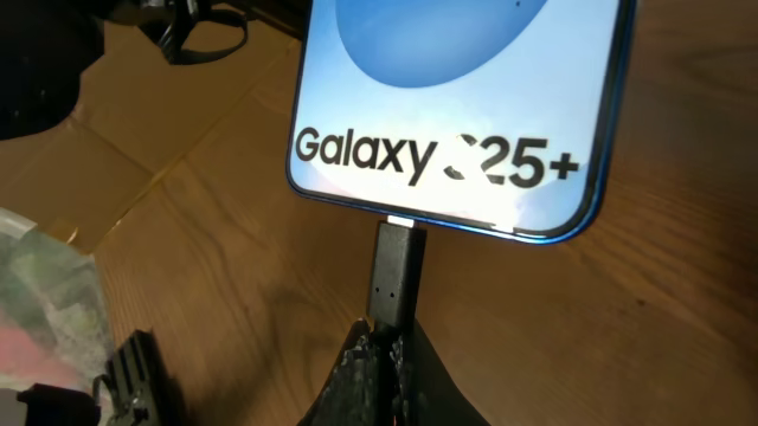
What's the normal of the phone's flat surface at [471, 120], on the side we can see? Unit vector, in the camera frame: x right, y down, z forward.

[-0.46, -0.05, -0.89]

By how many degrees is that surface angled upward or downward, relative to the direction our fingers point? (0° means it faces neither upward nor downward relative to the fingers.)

27° up

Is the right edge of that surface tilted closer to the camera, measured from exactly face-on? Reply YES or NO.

YES

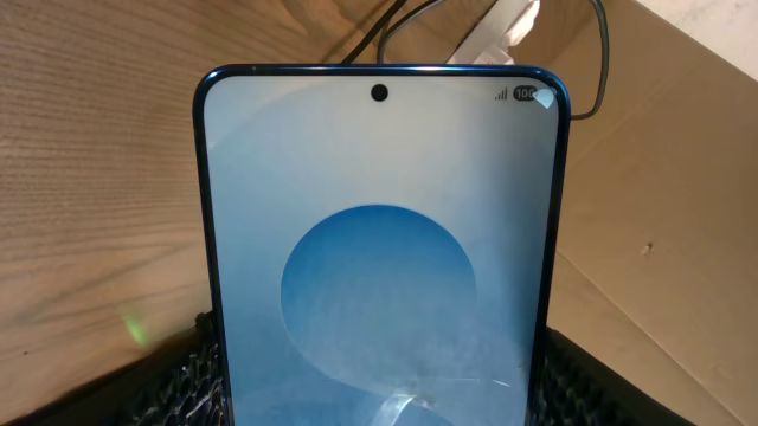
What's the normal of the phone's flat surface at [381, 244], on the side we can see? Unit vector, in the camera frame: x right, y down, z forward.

[-0.01, 0.22, -0.98]

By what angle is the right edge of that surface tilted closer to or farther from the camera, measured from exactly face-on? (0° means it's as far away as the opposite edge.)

0°

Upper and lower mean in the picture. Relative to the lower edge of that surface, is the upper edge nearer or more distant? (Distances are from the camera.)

Nearer

